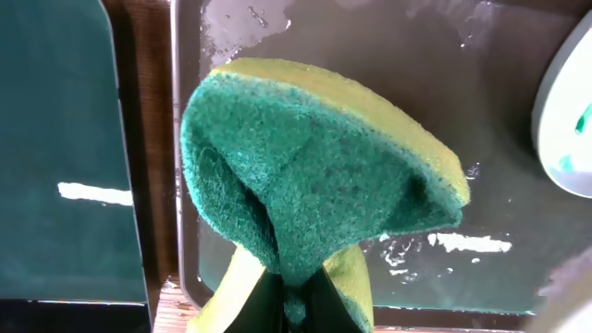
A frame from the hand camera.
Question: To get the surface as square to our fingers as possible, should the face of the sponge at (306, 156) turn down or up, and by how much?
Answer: Turn it up by 2°

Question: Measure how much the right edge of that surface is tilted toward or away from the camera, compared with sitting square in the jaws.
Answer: Toward by 6°

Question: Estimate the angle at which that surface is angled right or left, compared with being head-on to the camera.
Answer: Left by 5°

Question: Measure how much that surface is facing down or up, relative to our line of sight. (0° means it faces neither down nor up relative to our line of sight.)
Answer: Down by 26°

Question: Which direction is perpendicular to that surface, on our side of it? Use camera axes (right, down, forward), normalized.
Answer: x=-0.10, y=0.46, z=-0.88

